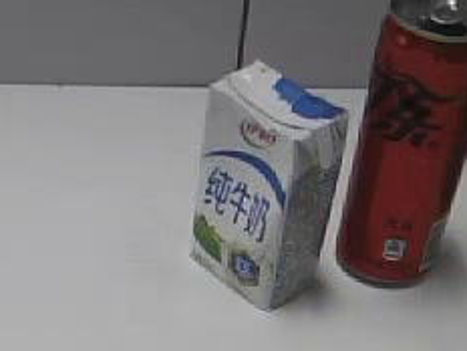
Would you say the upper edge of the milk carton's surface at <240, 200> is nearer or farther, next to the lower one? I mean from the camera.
Nearer.
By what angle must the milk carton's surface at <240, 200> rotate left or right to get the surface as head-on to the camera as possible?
Turn it 49 degrees right.
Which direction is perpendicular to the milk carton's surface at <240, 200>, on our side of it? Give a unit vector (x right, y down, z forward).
[-0.72, 0.32, -0.62]
